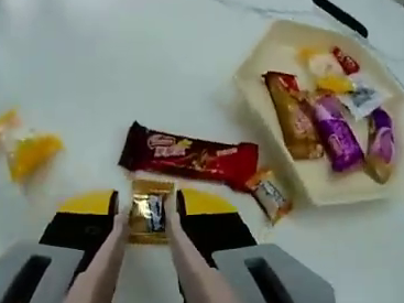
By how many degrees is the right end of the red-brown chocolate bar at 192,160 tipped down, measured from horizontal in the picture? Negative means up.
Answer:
11
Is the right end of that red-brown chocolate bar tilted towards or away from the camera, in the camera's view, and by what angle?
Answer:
Away from the camera by 2 degrees.
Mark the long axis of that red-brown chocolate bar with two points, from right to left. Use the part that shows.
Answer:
262,171 and 123,144
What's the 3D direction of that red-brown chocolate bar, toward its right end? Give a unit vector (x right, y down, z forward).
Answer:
(0.98, 0.20, 0.07)
